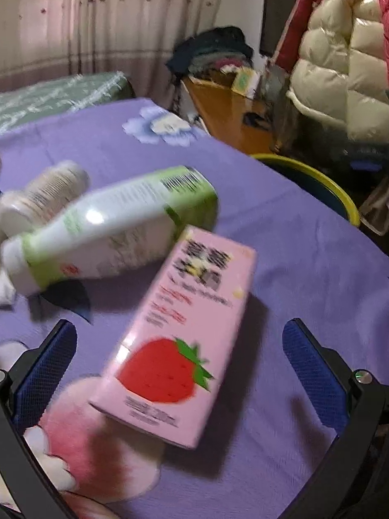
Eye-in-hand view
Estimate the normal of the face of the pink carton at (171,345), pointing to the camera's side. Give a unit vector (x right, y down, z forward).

[0.17, -0.63, -0.76]

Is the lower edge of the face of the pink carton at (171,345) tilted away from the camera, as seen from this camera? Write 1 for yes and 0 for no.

0

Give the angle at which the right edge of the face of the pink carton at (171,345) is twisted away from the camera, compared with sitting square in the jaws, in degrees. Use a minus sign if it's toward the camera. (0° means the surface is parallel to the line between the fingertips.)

6

